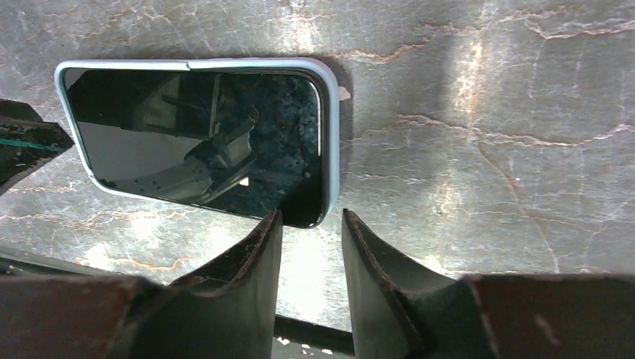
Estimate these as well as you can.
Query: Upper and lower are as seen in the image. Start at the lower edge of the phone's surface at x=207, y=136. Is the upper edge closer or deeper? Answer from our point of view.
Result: closer
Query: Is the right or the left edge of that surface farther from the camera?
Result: the left edge
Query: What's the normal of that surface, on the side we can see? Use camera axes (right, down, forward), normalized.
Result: (-0.29, 0.44, -0.85)
